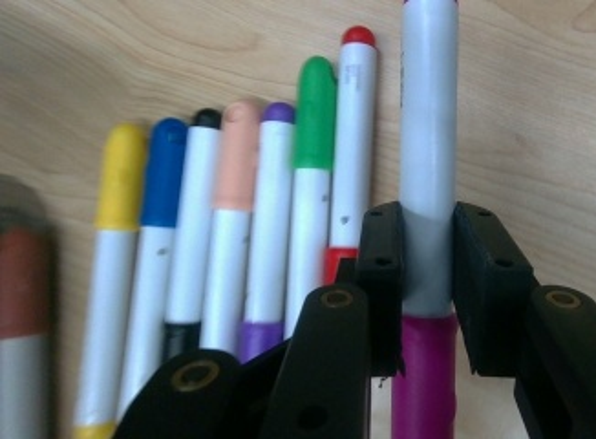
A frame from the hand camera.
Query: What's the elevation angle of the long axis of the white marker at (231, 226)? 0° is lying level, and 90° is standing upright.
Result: 1°
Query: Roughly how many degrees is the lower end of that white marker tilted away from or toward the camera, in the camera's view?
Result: 0°
